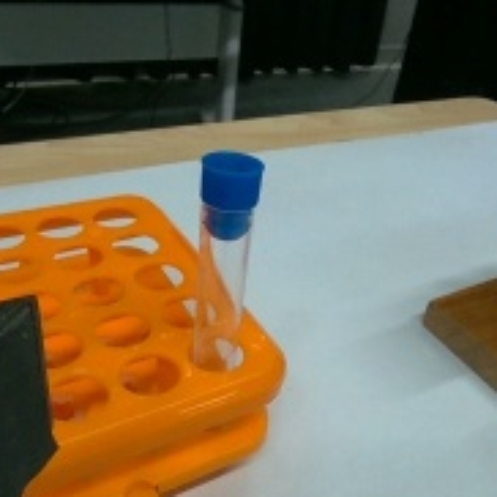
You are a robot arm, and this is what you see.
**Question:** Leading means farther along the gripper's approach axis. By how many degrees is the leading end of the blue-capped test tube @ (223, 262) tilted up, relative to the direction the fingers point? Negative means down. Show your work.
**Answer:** Ends: lower (213, 370); upper (234, 152)
Axis, upper to lower (right, down, forward): (-0.11, 0.85, 0.52)
Fingers: (0.05, -0.22, 0.97)
Result: -71

